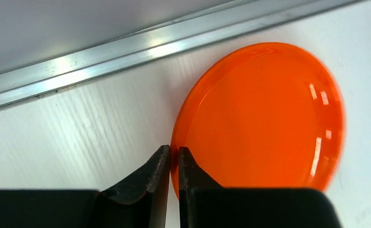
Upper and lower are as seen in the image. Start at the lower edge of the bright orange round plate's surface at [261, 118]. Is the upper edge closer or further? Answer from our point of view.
closer
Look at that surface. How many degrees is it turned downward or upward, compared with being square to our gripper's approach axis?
up by 41°
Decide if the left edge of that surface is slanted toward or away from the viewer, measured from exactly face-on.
toward
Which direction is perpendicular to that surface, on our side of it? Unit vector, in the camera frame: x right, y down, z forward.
(0.17, 0.12, -0.98)
